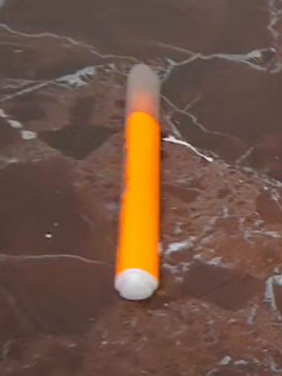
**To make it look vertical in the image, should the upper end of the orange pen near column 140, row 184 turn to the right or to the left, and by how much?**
turn it 2 deg left

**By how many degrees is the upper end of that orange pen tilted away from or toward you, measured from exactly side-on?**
47 deg away

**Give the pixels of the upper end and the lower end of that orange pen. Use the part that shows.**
column 143, row 64 and column 137, row 300

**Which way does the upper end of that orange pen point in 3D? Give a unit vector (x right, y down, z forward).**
[0.04, -0.70, 0.71]

